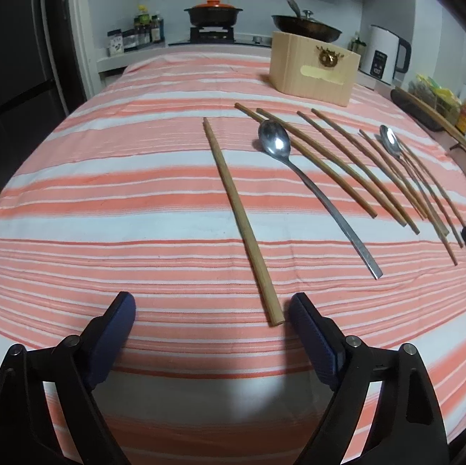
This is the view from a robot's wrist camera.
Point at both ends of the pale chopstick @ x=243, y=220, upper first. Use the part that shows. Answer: x=202, y=118 and x=277, y=325
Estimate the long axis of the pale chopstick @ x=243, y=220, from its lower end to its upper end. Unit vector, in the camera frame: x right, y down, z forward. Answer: (-0.25, -0.78, 0.57)
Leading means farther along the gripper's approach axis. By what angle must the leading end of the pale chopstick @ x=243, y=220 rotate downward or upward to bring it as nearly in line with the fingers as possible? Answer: Turn it downward by 38°
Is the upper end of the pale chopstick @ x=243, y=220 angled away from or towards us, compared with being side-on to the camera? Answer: Away from us
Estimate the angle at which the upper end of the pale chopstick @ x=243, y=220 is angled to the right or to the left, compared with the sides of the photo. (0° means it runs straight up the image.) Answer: To the left by 20°
